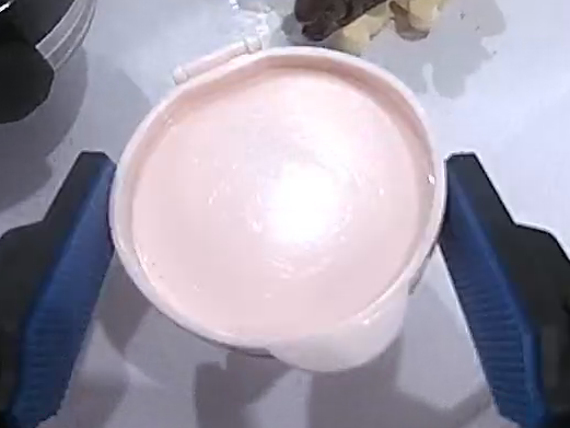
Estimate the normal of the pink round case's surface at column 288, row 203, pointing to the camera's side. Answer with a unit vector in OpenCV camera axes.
x=-0.09, y=-0.40, z=-0.91
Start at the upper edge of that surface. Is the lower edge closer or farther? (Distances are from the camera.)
closer
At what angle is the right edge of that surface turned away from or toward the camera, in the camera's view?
5° toward
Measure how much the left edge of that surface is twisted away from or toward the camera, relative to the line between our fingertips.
6° away
